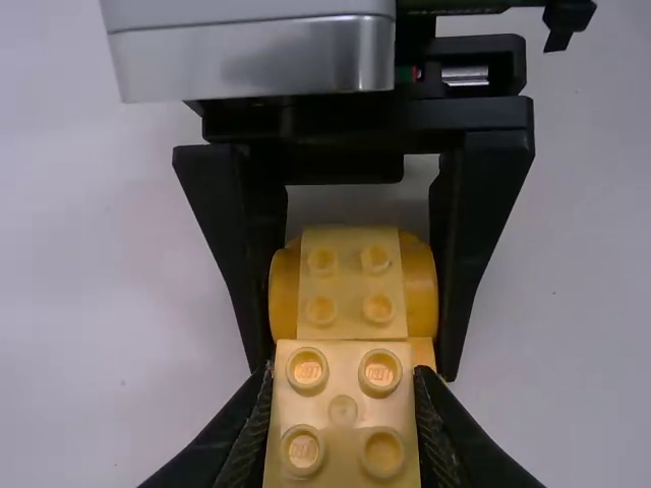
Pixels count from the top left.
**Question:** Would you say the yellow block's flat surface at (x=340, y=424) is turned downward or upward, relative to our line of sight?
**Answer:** Upward.

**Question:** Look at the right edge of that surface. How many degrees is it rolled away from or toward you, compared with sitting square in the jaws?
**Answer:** 0°.

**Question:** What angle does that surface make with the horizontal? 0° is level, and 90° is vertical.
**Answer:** 4°.

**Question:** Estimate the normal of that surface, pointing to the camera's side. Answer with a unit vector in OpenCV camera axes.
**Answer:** [-0.02, -0.54, -0.84]

